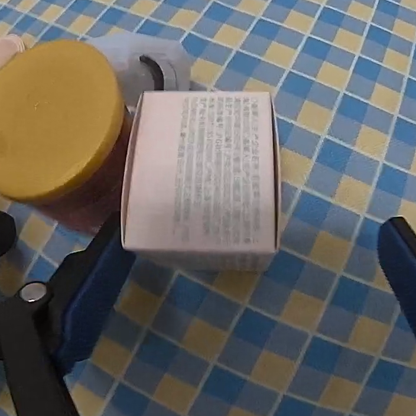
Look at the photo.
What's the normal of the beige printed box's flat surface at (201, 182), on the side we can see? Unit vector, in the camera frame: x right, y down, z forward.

x=-0.07, y=-0.21, z=-0.97

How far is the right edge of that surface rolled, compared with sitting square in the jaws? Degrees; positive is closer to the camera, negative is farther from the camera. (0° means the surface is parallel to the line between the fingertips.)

-2

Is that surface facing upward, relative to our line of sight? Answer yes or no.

Yes.

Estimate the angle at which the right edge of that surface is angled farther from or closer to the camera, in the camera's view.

Closer by 5 degrees.

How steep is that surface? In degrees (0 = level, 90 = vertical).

3 degrees.

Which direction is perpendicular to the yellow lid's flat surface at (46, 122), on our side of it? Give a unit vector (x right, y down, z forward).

x=-0.11, y=-0.21, z=-0.97

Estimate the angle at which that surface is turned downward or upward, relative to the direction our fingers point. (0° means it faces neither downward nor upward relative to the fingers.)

Up by 41 degrees.

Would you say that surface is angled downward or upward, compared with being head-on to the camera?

Up.

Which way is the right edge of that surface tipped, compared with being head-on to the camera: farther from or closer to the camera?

Closer.

